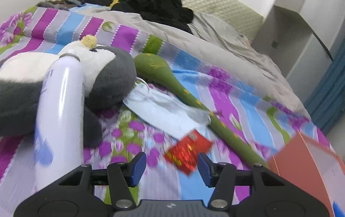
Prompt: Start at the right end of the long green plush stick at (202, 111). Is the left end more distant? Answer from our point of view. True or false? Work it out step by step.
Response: Ends: left (137, 54); right (263, 170)
Axis, right to left (right, down, forward): [-0.68, -0.65, 0.34]
Result: True.

